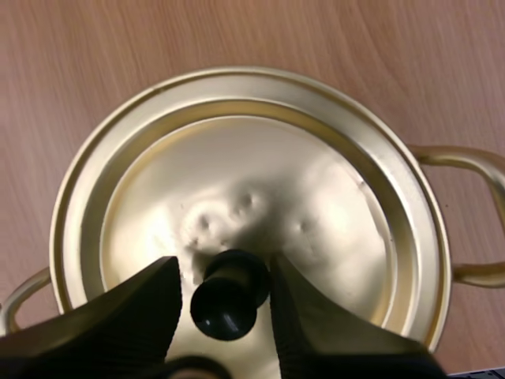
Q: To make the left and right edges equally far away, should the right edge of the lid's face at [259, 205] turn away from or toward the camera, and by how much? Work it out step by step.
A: Normal (right, down, forward): (-0.17, 0.14, -0.98)
Result: Turn it 9 degrees away from the camera
